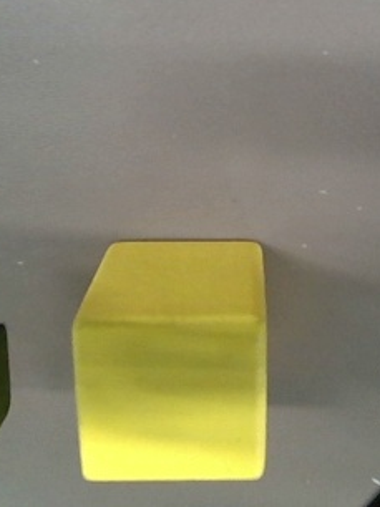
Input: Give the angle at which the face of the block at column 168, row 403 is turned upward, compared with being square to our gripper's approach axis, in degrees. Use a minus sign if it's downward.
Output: -4
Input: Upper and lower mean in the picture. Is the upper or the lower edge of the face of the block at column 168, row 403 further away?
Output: the lower edge
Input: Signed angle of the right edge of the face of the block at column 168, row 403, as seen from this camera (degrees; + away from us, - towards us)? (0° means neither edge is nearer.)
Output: -6
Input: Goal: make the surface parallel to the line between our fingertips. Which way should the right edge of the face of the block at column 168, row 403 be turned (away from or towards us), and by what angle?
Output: 0°
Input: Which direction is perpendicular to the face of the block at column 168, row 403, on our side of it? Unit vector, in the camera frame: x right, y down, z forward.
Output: x=-0.07, y=0.39, z=-0.92
